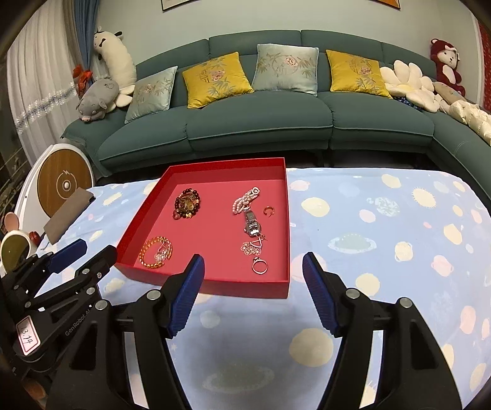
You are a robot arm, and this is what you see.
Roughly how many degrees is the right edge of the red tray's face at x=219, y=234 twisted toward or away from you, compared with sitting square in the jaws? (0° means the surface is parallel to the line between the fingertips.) 7 degrees toward
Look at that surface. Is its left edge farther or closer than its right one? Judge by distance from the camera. Farther
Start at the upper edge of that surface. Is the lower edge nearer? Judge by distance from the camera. Yes
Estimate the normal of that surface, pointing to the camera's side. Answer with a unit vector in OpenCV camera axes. (-0.14, -0.73, -0.67)
